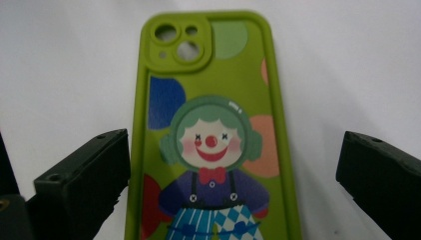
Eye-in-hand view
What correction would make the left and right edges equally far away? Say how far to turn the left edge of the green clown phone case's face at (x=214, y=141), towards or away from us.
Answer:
0°
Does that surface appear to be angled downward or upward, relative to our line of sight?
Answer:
Upward
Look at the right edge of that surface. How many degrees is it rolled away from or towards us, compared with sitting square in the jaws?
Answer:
2° towards us
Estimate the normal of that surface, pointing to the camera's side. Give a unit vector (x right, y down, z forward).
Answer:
(-0.03, -0.29, -0.96)
